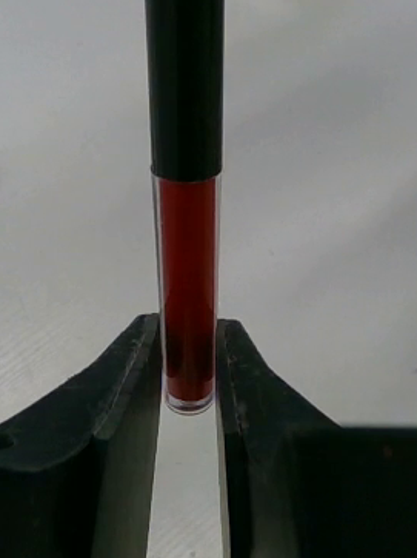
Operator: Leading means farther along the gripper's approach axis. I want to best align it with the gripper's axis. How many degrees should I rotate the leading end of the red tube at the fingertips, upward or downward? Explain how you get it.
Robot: Ends: upper 186,177; lower 192,413
Axis, lower to upper (right, down, forward): (0.00, -0.80, -0.60)
Fingers: (0.01, -0.79, 0.61)
Result: Turn it 75 deg down.
